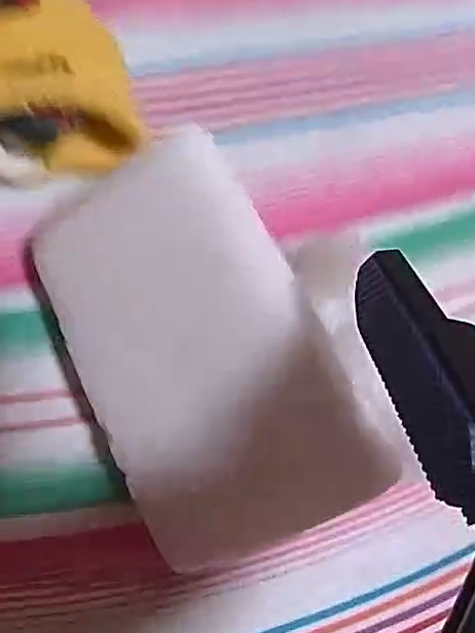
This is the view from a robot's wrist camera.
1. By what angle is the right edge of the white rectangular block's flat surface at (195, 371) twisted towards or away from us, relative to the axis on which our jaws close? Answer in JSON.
{"direction": "towards", "degrees": 26}
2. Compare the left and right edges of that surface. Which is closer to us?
The right edge.
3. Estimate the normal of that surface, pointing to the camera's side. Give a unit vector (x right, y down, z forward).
x=-0.32, y=0.05, z=-0.95
